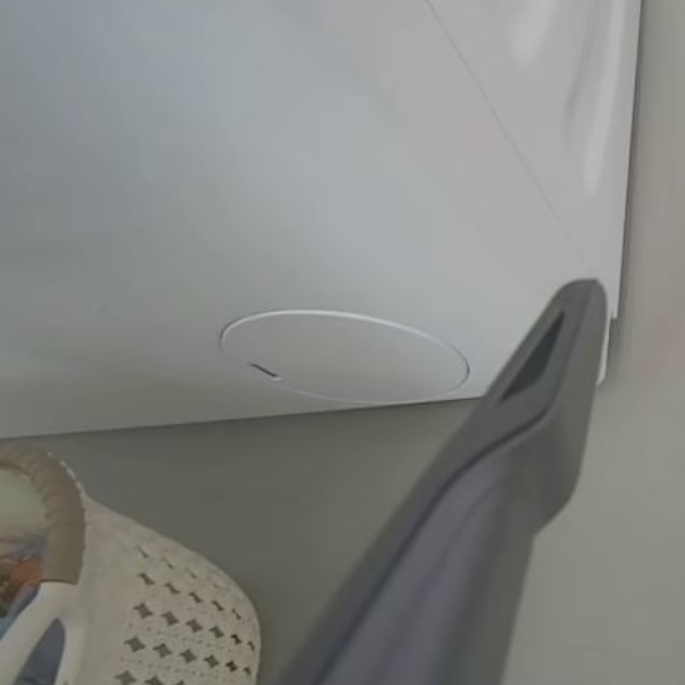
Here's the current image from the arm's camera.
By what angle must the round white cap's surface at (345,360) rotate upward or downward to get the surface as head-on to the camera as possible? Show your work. Normal (right, down, forward): (-0.21, 0.89, -0.41)
Result: Turn it up by 67°
